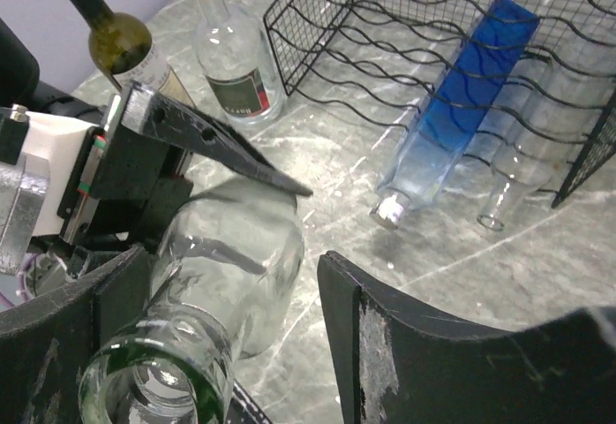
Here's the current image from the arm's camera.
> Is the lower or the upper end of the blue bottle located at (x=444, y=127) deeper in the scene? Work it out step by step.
Ends: upper (x=523, y=5); lower (x=382, y=225)
Axis, lower to upper (right, down, forward): [0.55, -0.80, 0.25]
Result: Upper.
